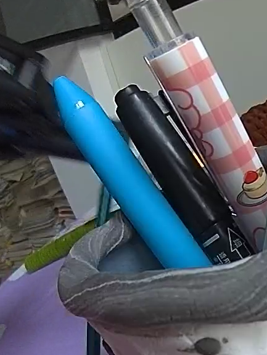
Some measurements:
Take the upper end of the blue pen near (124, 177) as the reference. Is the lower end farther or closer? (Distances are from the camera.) closer
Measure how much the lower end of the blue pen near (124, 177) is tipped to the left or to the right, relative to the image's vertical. to the right by 35 degrees
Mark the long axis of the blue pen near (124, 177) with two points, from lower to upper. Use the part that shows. (196, 276) and (56, 78)
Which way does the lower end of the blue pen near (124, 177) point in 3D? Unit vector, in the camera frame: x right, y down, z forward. (0.58, 0.80, -0.18)
